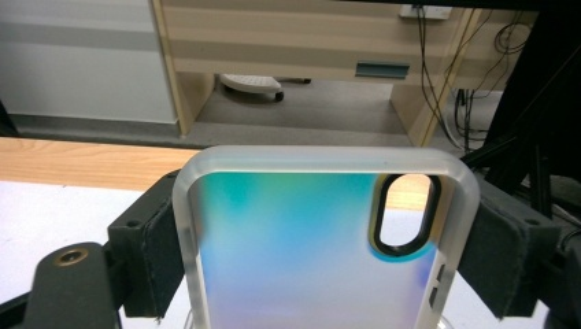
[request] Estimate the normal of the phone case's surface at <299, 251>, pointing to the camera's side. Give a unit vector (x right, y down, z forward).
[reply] (0.03, 0.43, -0.90)
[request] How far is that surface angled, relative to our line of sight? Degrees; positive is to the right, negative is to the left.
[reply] 4
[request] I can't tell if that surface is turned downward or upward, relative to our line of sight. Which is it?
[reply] Downward.
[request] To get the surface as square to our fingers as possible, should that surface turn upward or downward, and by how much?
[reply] Turn it 8 degrees upward.
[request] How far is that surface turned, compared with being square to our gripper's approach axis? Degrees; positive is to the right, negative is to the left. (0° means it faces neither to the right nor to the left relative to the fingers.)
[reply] 1
